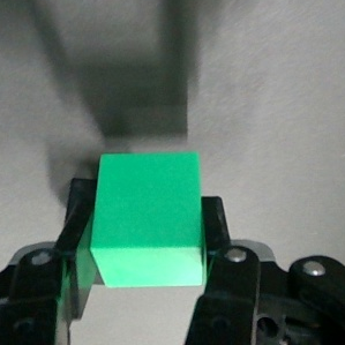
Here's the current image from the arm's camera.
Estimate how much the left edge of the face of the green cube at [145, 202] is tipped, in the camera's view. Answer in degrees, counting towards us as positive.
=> -5
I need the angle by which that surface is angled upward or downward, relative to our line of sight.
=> Up by 28 degrees
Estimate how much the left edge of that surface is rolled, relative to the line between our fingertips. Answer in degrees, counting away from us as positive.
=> 0
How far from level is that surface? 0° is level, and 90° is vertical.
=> 88 degrees
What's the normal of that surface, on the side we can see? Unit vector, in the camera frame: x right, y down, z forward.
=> [-0.02, -0.53, -0.85]
